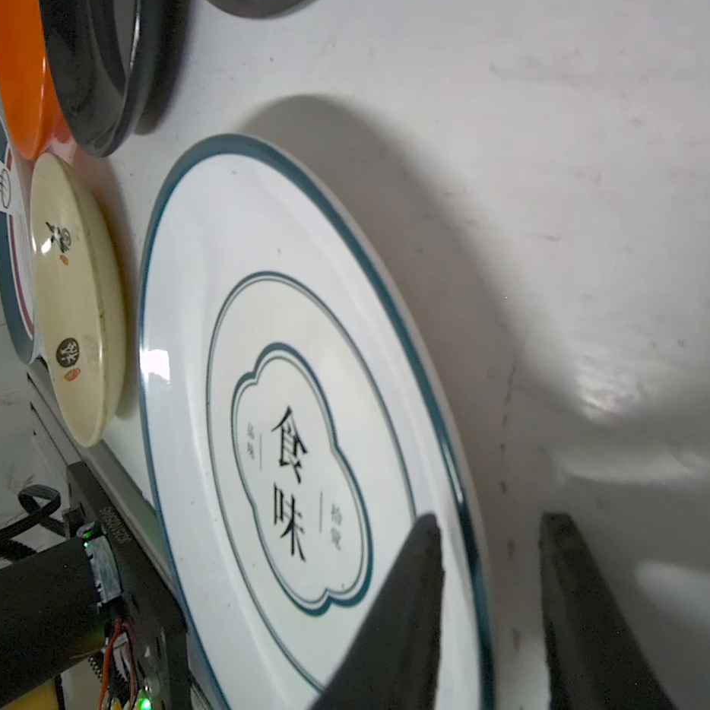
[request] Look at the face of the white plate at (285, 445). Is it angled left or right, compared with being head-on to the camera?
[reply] left
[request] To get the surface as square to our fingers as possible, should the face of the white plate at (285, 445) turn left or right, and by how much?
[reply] turn it 41 degrees right
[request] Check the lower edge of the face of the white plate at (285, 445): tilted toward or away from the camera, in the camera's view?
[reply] away
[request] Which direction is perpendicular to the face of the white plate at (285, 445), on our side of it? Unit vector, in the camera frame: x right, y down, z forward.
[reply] [-0.80, 0.23, -0.56]
